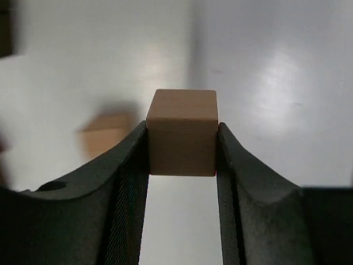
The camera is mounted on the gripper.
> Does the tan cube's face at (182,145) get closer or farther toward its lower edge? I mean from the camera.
Farther
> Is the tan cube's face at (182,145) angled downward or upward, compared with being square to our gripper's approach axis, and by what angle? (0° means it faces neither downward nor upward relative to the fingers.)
30 deg upward
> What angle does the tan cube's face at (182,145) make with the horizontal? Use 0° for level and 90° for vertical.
7 deg
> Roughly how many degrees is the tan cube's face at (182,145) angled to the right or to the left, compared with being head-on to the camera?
3 deg to the left
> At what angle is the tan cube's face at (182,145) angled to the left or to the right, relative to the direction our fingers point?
1 deg to the right
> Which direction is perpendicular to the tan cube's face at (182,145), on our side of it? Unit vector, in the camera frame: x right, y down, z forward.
x=-0.06, y=0.47, z=-0.88
